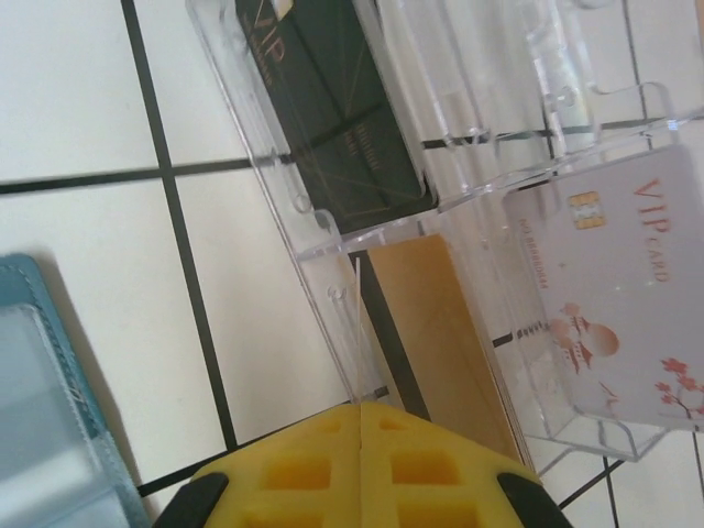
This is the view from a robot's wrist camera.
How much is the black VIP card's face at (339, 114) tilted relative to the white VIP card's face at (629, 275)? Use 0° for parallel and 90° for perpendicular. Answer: 13°
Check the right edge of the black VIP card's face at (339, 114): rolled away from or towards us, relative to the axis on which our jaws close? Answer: towards
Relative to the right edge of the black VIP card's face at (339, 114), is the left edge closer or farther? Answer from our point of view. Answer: farther
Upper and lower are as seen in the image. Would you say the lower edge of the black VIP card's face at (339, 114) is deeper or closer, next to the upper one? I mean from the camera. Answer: deeper
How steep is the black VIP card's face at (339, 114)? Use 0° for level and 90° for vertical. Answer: 83°
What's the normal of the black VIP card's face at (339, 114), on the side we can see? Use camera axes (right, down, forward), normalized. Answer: x=-0.71, y=0.44, z=-0.55
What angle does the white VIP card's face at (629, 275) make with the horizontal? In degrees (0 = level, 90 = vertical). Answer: 79°
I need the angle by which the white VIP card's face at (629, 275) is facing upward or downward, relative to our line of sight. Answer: 15° down
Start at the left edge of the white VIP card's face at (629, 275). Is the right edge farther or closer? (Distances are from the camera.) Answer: closer
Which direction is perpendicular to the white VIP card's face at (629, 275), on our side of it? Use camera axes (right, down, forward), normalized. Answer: x=-0.74, y=0.23, z=-0.63
